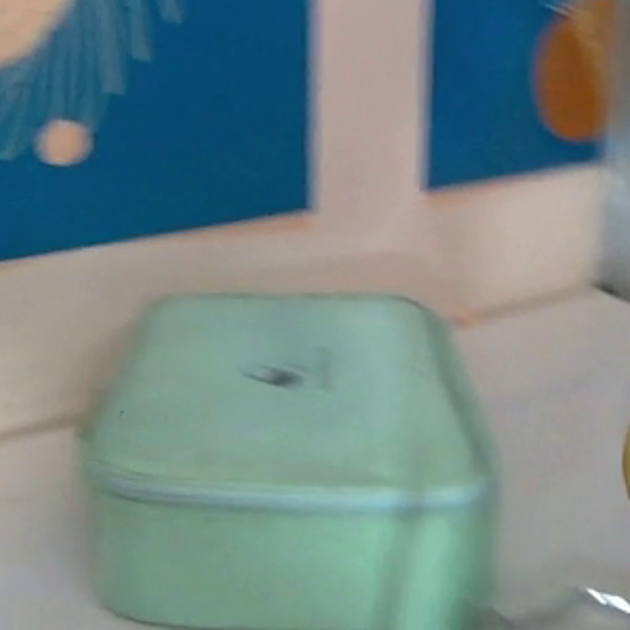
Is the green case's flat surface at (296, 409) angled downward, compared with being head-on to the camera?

No

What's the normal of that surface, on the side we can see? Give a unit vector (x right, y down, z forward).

(0.02, -0.91, -0.41)

